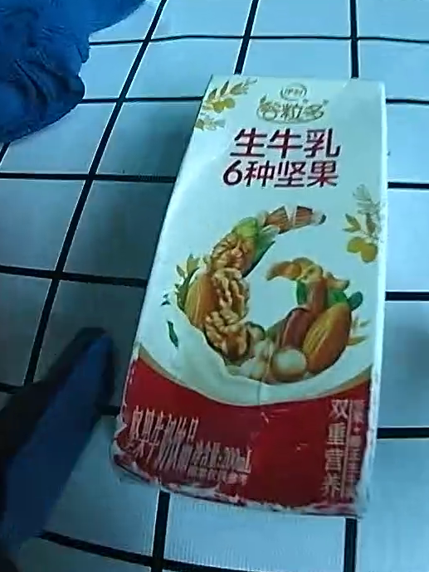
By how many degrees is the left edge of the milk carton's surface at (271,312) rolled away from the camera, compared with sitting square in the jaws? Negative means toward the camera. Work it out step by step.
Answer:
Normal (right, down, forward): x=-0.24, y=-0.43, z=-0.87
Line between the fingertips: x=0.99, y=0.02, z=-0.17
Result: 6
